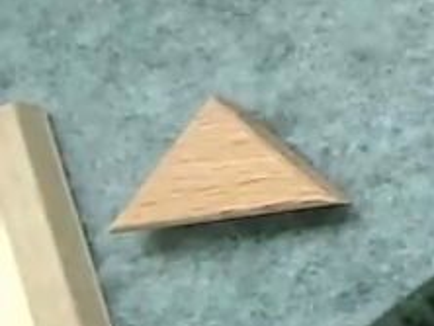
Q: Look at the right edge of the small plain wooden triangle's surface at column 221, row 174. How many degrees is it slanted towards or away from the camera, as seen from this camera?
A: 32 degrees towards the camera
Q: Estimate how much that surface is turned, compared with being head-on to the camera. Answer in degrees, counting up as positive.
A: 3
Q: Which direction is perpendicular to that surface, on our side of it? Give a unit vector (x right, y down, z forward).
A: [-0.53, -0.06, -0.85]
